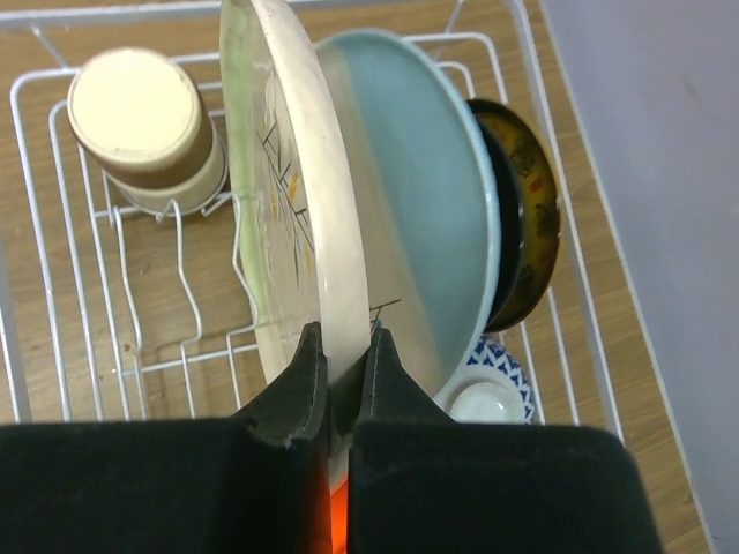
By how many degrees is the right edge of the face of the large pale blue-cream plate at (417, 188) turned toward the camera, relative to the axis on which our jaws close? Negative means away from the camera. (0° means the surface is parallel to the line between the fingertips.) 51
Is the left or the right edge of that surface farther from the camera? Left
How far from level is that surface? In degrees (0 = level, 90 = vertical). 63 deg
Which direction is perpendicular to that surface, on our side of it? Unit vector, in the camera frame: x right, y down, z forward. (-0.78, 0.15, -0.61)
